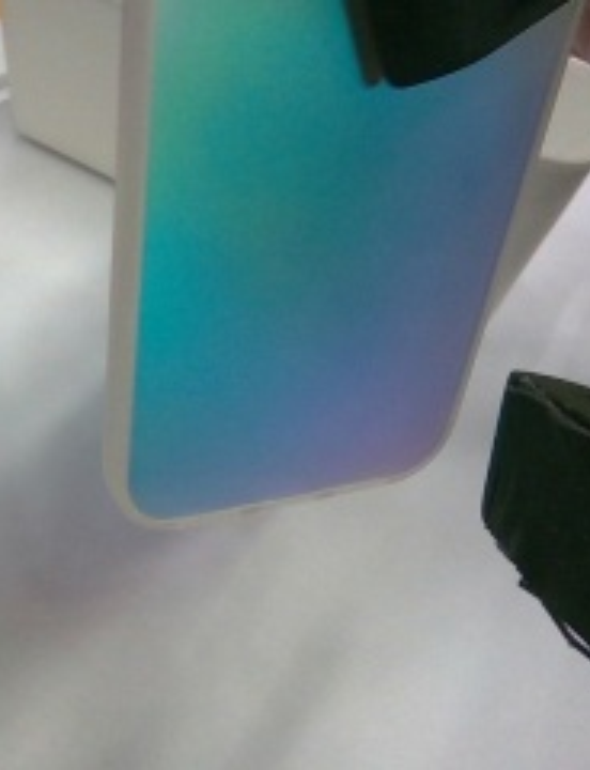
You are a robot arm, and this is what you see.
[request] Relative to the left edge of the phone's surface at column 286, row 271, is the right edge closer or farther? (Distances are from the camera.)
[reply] Farther.
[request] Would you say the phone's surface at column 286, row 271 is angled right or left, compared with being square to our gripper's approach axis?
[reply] Right.
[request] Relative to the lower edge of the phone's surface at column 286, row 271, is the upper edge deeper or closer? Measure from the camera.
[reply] Closer.
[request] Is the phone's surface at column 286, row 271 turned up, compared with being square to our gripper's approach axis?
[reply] No.
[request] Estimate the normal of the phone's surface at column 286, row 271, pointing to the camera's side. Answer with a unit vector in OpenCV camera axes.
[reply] x=0.51, y=0.46, z=-0.73
